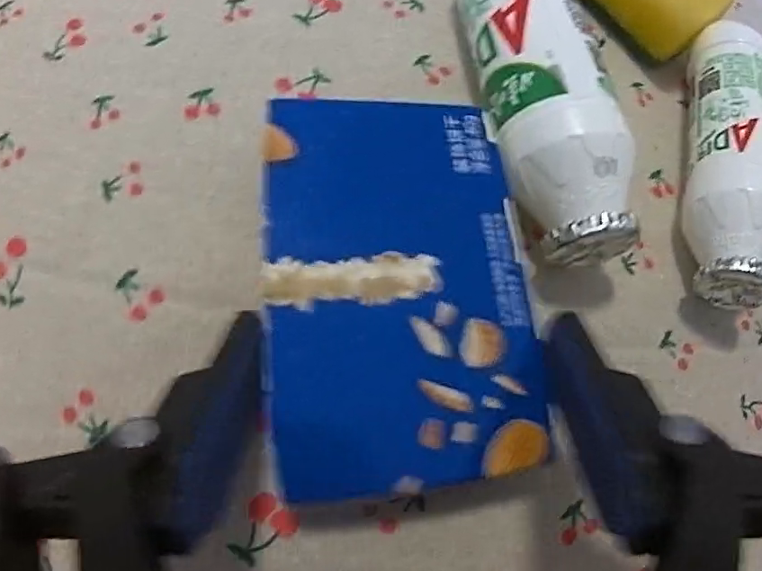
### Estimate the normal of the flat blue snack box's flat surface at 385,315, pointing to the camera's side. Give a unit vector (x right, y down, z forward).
[0.17, -0.32, -0.93]

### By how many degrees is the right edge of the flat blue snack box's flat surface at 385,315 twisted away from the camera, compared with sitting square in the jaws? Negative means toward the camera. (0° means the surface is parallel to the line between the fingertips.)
12

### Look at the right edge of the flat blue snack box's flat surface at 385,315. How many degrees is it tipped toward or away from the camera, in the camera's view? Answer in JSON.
{"direction": "away", "degrees": 11}

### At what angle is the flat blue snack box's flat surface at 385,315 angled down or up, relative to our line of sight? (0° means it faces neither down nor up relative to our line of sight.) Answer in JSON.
{"direction": "up", "degrees": 16}

